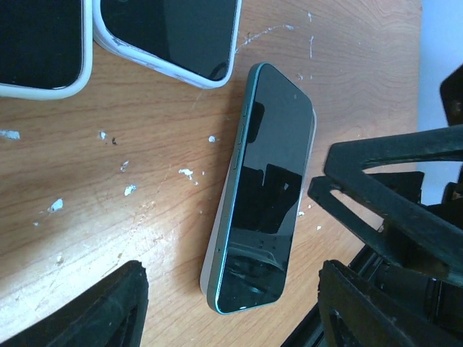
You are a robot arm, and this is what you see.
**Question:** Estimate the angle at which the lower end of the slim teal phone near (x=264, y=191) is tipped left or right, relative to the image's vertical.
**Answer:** 13 deg left

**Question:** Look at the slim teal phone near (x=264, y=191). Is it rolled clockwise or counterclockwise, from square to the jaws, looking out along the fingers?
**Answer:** clockwise

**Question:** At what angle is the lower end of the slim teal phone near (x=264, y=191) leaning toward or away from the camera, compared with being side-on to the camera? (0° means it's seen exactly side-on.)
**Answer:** 9 deg toward

